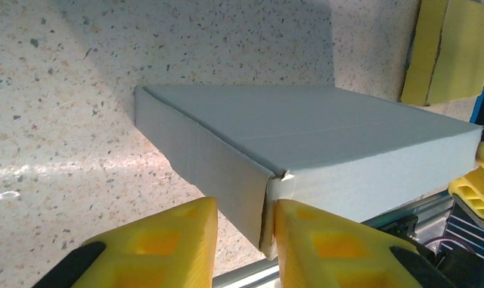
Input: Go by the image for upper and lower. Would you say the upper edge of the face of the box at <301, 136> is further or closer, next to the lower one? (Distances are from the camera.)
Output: further
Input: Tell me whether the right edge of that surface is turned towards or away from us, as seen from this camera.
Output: away
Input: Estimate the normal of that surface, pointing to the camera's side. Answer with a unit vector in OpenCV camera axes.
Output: [0.12, -0.92, -0.36]
